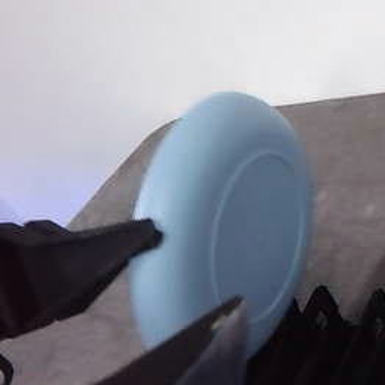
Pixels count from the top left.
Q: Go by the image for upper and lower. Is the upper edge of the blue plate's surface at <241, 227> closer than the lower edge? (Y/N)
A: Y
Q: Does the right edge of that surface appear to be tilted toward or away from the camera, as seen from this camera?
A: Away from the camera
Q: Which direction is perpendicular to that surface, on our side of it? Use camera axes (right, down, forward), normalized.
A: (0.74, 0.14, -0.66)
